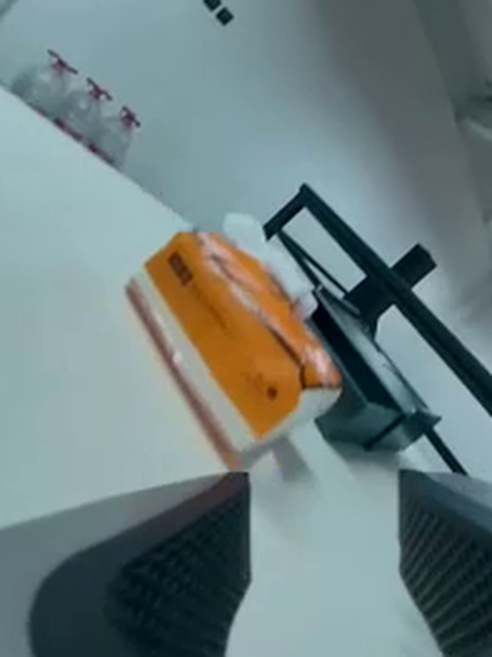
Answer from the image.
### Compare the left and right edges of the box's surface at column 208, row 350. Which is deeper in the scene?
Left.

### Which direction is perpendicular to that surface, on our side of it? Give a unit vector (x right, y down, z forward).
(-0.46, -0.15, -0.87)

